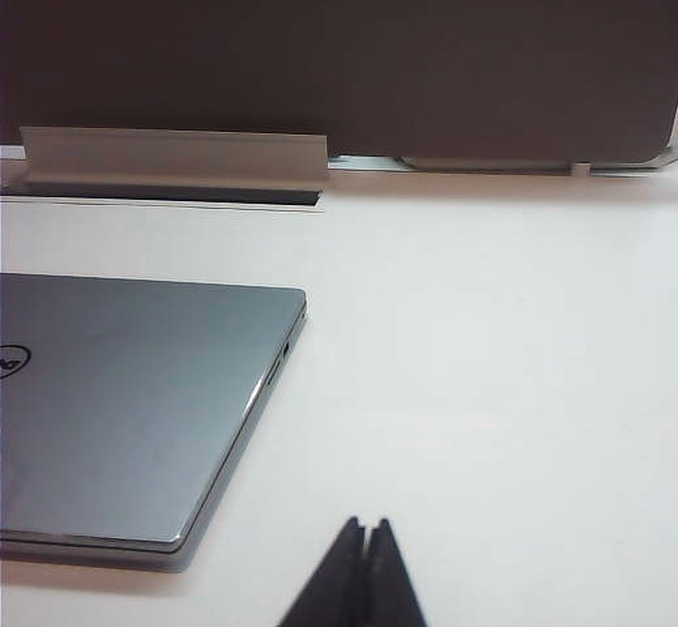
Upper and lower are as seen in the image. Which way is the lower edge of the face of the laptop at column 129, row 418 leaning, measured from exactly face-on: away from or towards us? Towards.
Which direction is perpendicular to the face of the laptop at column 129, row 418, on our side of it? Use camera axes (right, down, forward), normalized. x=-0.05, y=-0.86, z=-0.51
